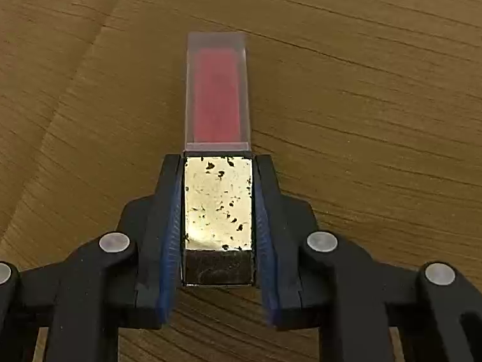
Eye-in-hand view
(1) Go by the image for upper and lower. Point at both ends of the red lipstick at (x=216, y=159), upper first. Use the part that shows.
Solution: (x=218, y=32) and (x=214, y=285)
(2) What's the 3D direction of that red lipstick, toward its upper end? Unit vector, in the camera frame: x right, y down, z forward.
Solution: [-0.01, -0.95, 0.32]
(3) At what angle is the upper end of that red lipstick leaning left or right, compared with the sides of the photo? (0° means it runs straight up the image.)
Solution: 1° right
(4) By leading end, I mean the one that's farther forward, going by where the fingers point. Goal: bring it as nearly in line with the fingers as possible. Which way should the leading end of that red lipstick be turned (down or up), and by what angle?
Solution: turn it 40° down
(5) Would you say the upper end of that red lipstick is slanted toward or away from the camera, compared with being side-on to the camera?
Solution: away
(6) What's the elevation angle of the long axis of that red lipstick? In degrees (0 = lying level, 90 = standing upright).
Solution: 4°
